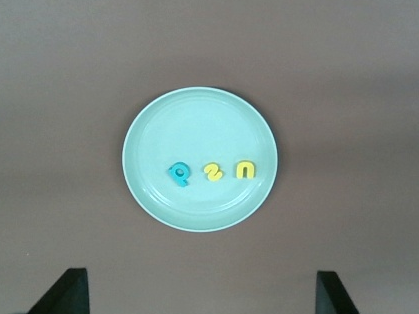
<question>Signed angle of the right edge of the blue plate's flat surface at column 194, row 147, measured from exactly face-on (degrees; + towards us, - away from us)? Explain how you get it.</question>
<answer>Normal (right, down, forward): [-0.01, 0.33, -0.94]
Result: 3</answer>
